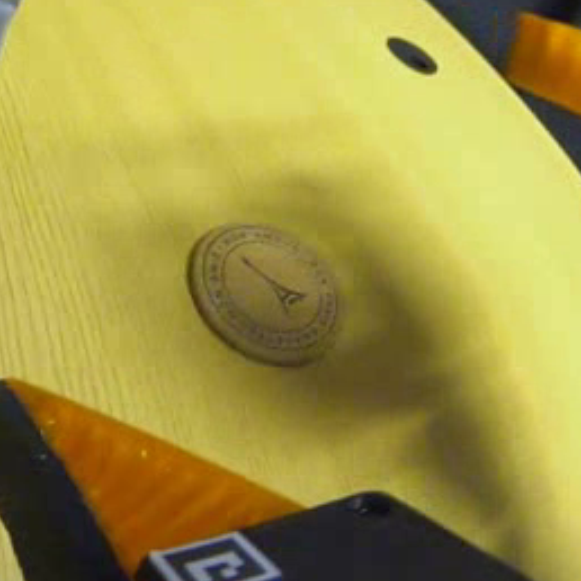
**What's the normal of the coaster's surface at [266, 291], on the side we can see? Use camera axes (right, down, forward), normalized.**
(0.55, -0.51, -0.66)

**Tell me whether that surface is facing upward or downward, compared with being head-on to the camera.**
up

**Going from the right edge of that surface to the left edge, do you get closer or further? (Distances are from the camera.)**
closer

